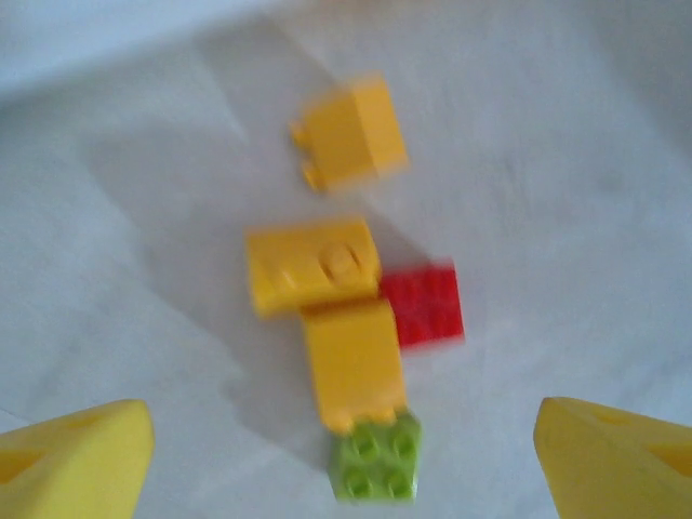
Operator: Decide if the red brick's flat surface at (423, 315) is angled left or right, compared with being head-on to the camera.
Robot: Right
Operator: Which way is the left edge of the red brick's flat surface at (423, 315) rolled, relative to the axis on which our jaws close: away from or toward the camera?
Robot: Toward
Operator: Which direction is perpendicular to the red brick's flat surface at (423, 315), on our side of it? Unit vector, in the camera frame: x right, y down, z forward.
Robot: [0.25, -0.02, -0.97]
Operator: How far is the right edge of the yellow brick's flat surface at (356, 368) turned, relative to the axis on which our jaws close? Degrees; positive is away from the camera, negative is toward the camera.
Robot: 10
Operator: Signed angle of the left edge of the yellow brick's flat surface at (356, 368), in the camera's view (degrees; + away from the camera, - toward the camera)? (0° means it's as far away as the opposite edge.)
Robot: -12
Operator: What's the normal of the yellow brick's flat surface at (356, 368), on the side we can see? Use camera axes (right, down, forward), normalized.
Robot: [0.18, 0.02, -0.98]
